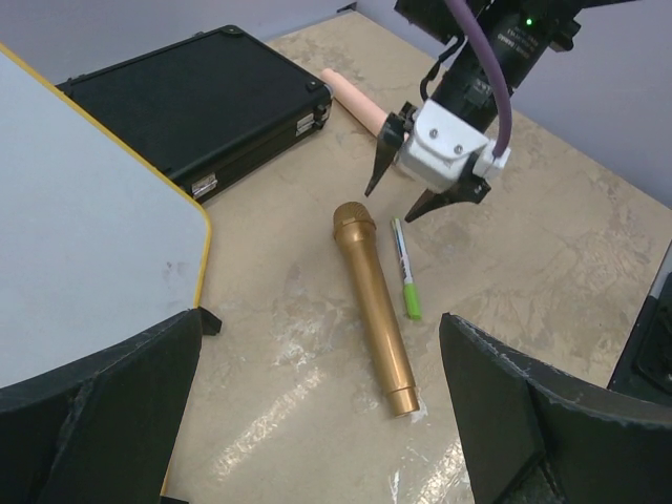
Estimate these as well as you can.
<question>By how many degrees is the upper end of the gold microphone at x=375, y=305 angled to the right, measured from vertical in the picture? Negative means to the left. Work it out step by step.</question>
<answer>Ends: upper x=345, y=203; lower x=406, y=413
Result: -16</answer>
